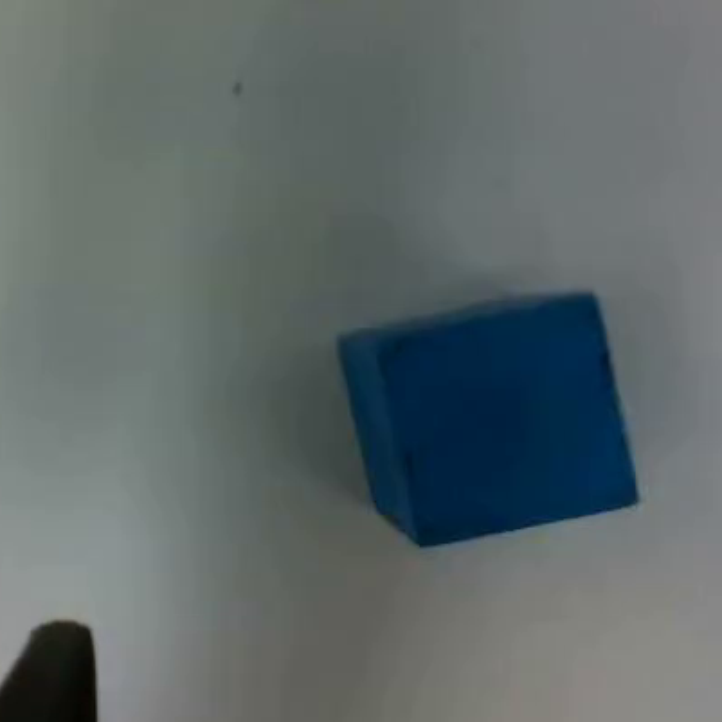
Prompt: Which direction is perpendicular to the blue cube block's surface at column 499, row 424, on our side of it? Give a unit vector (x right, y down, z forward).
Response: x=0.17, y=0.01, z=-0.99

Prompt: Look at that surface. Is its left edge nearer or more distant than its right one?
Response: nearer

